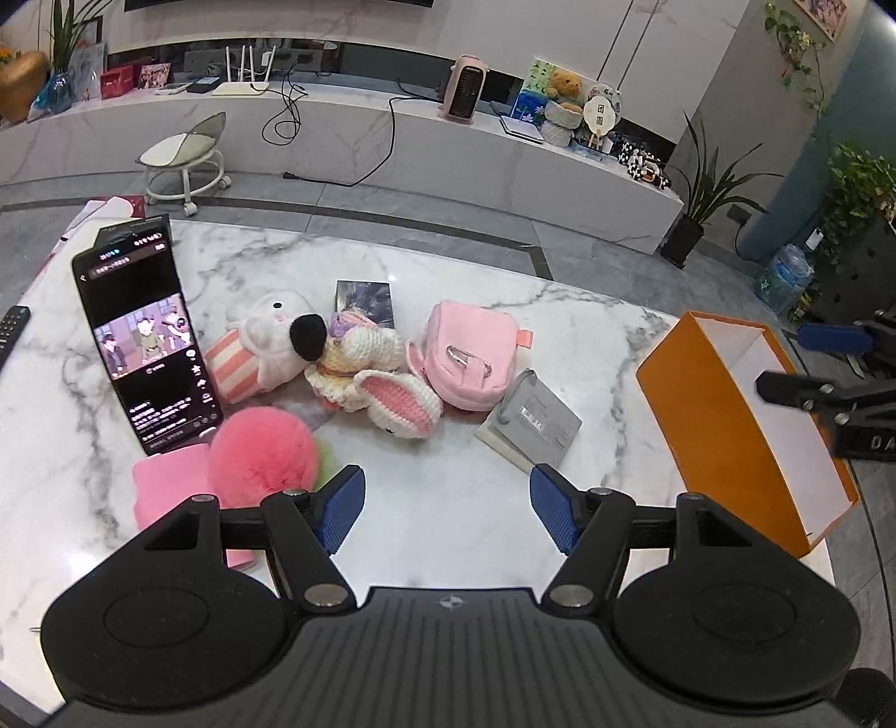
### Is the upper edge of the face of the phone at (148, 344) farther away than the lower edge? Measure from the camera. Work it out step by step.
Normal (right, down, forward): [0.66, 0.34, -0.67]
Result: no

